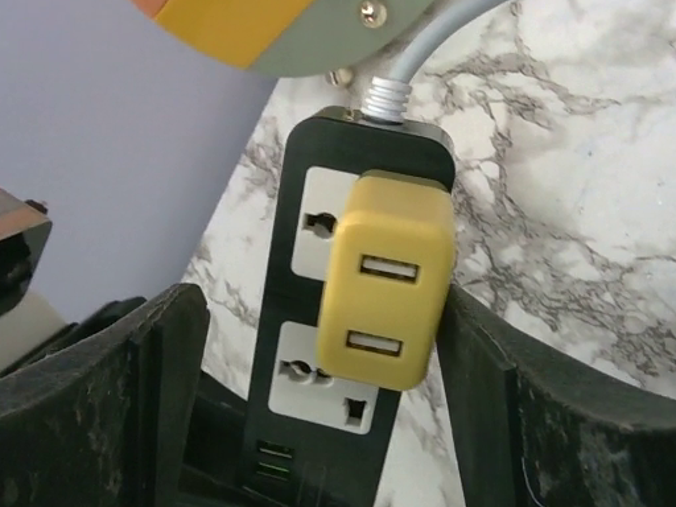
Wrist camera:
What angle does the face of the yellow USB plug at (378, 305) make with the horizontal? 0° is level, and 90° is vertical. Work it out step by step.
Normal (right, down, forward): x=-0.14, y=0.37, z=-0.92
Up: x=-0.71, y=-0.23, z=-0.66
Result: 51 degrees

